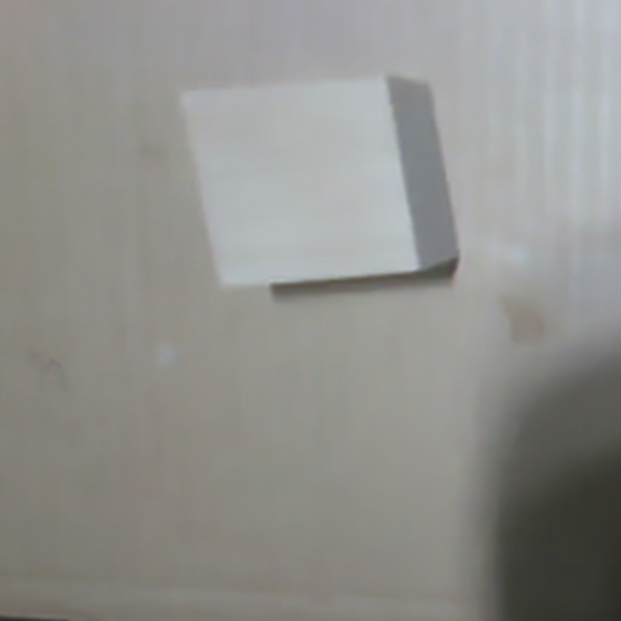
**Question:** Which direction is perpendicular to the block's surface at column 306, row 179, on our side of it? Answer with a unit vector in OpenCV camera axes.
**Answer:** x=-0.30, y=0.13, z=-0.94

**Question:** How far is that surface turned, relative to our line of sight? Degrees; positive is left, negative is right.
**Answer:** 18

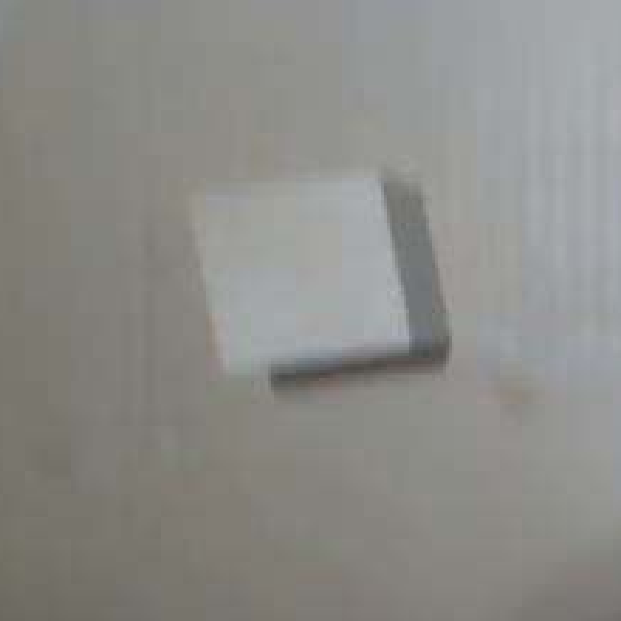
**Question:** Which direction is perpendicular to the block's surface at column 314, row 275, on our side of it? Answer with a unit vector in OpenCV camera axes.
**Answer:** x=-0.31, y=-0.01, z=-0.95

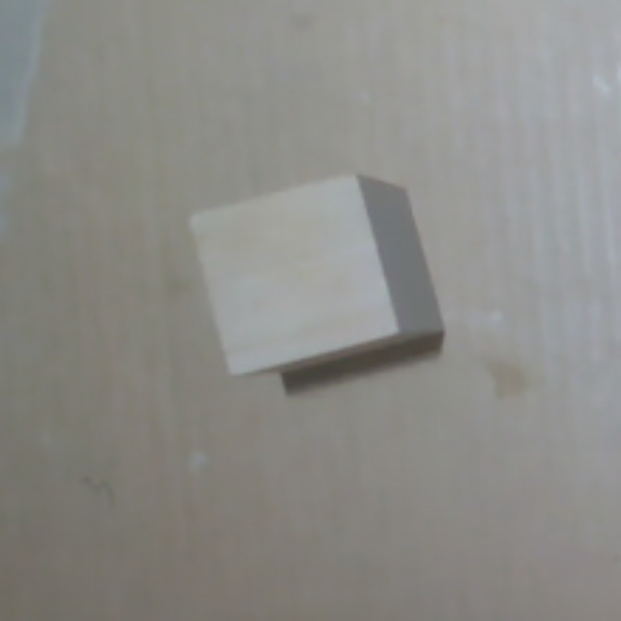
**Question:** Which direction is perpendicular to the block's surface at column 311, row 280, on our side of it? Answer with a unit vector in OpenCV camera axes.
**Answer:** x=-0.34, y=0.01, z=-0.94

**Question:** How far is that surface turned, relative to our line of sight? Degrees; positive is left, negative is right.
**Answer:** 20

